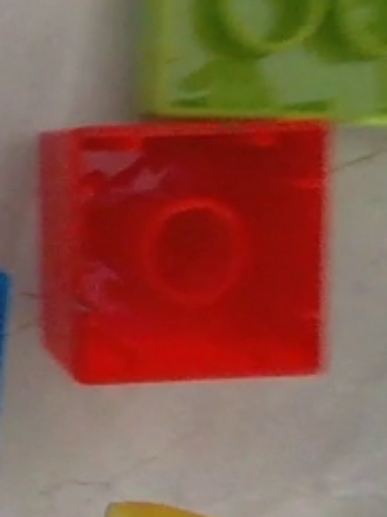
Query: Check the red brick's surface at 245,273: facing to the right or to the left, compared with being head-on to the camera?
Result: To the right.
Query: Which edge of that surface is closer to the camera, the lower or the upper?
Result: The upper edge.
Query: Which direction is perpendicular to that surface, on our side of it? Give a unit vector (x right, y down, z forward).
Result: x=0.36, y=0.12, z=-0.92
